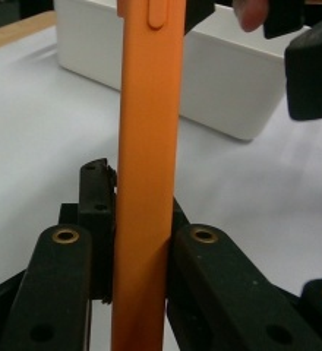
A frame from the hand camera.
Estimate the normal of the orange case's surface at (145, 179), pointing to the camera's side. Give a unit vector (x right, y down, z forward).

x=0.22, y=0.16, z=-0.96

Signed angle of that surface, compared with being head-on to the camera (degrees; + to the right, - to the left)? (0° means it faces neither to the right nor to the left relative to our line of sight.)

10

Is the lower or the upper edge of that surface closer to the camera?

the upper edge

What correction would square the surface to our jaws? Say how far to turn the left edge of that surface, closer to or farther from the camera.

0 degrees

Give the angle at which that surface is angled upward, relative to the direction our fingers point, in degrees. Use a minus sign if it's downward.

8

